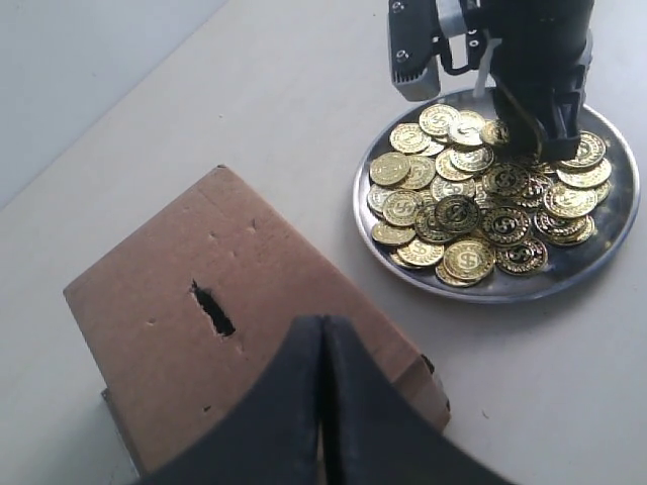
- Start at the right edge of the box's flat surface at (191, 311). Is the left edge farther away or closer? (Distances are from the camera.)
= farther away
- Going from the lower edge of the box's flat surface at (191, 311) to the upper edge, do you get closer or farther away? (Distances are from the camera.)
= farther away
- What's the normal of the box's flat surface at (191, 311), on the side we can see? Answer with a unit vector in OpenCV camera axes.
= [-0.29, -0.49, -0.82]
